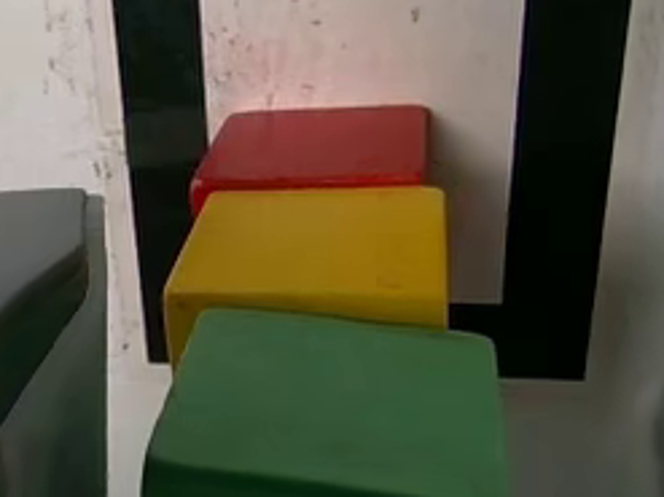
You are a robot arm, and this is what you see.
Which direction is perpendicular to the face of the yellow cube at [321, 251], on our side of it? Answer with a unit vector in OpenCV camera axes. [-0.02, -0.90, -0.44]
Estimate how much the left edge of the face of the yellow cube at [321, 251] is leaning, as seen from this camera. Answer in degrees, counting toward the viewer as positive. -4
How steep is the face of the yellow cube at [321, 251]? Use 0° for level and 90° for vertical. 88°.
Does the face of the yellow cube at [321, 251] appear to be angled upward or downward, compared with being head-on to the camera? Up.
